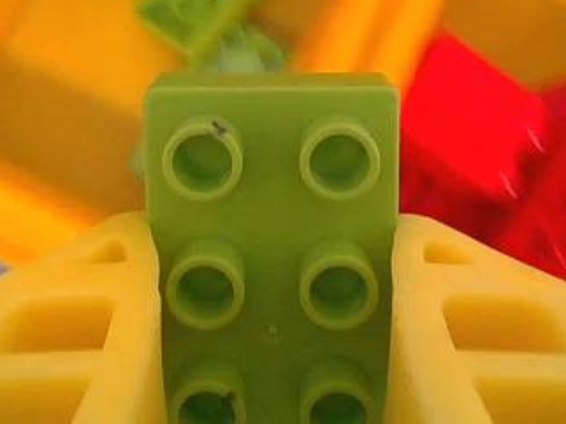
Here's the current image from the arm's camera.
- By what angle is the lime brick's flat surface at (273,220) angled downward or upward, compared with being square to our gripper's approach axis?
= upward by 22 deg
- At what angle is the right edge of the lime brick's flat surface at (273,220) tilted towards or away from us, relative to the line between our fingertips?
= away from us by 1 deg
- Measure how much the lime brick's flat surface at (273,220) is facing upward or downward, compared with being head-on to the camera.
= downward by 21 deg
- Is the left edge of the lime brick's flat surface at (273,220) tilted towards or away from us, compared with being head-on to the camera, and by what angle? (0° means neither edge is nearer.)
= 0 deg
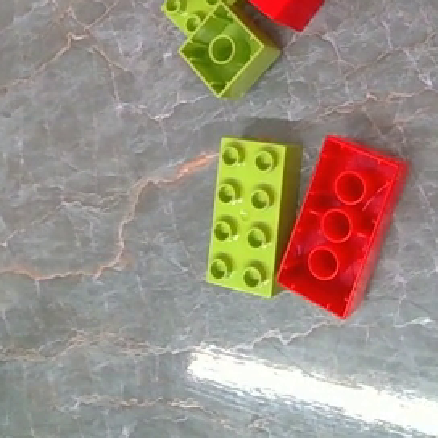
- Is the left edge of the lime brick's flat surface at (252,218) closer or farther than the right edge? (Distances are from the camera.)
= farther
